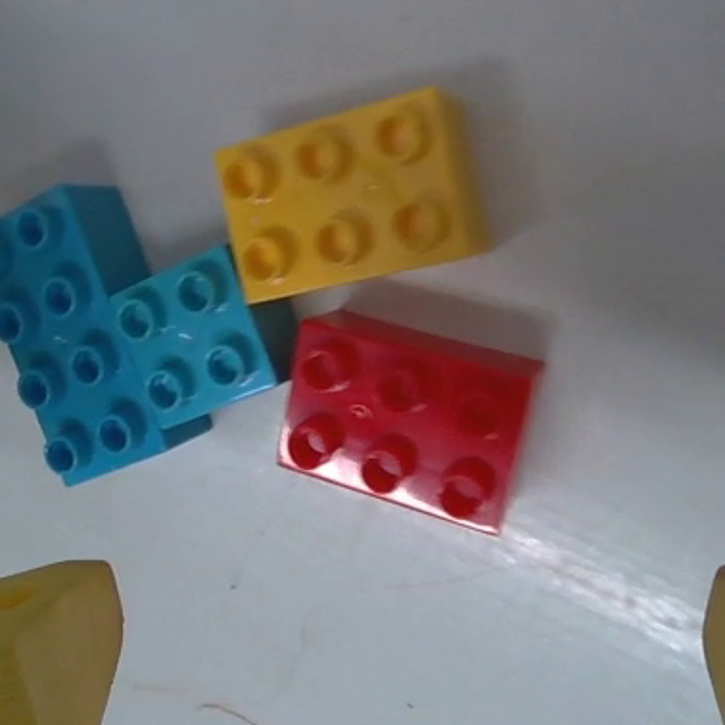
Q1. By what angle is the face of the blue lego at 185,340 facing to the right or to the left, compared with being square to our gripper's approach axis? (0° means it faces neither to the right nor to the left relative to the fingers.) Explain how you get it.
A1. Normal (right, down, forward): [-0.35, 0.19, -0.92]
Fingers: [0.06, -0.49, 0.87]
Result: 18° left

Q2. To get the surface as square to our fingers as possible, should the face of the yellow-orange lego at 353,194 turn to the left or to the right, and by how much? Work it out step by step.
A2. Normal (right, down, forward): [-0.35, 0.18, -0.92]
Fingers: [0.06, -0.49, 0.87]
Result: turn it 18° right

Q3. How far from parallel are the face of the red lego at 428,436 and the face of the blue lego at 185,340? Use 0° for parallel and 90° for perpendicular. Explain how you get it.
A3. Normal (right, down, forward): [-0.35, 0.14, -0.93]
Other normal: [-0.35, 0.19, -0.92]
Result: 3°

